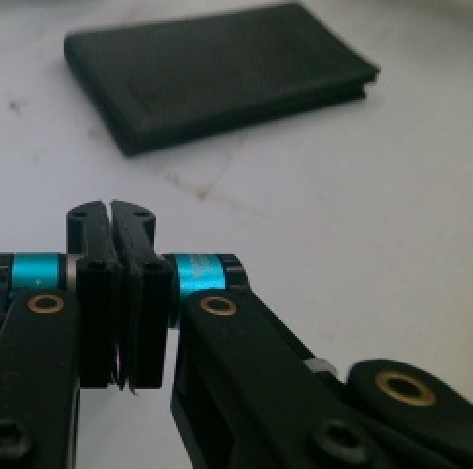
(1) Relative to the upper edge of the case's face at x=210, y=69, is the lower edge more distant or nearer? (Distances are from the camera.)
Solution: nearer
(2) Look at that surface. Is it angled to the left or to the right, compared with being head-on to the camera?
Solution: to the right
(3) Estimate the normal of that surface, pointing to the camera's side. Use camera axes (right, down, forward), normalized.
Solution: (0.39, -0.53, -0.75)
